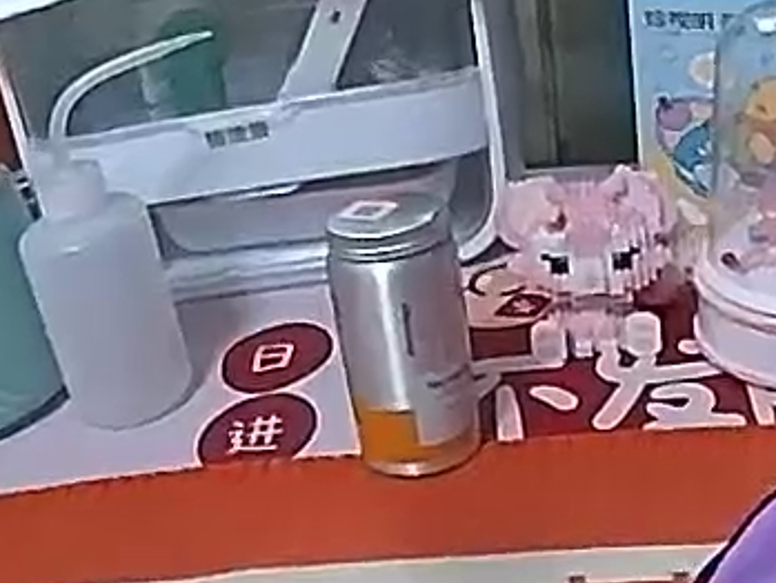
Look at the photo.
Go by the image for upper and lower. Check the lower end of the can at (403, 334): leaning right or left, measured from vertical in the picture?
Right
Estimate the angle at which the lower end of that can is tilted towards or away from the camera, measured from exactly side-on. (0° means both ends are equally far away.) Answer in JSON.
{"direction": "away", "degrees": 23}
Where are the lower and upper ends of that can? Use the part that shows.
(425, 474) and (381, 194)
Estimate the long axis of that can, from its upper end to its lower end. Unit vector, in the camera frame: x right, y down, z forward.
x=0.15, y=0.92, z=0.36
